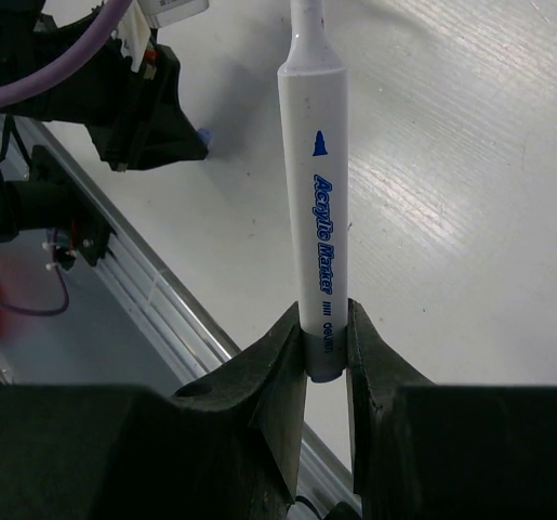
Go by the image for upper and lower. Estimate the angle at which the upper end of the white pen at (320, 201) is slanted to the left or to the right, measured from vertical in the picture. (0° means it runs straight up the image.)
2° left
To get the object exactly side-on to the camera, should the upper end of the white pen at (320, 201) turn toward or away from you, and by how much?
turn it 34° away from me
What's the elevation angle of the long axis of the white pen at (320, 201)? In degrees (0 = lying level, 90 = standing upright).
20°
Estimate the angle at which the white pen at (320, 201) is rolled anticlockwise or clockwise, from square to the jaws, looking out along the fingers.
0°
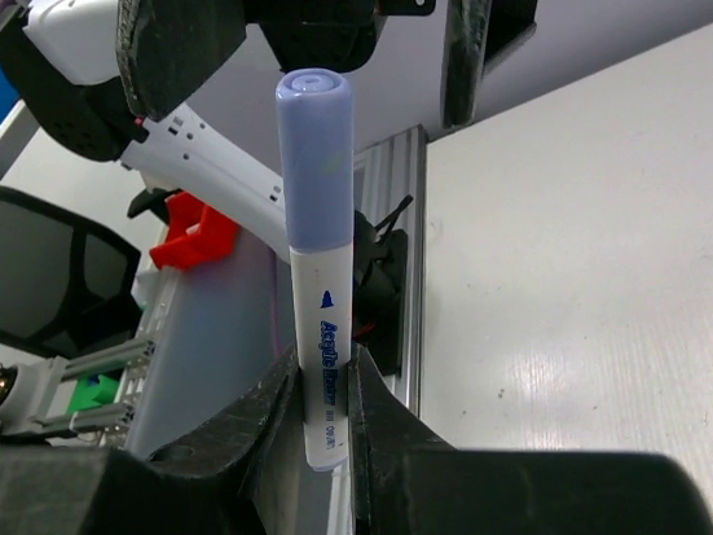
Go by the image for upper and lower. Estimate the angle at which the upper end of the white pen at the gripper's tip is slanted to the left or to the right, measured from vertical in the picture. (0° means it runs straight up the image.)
2° left
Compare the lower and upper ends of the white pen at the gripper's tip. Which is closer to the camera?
upper
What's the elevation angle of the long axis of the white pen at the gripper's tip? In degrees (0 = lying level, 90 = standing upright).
54°
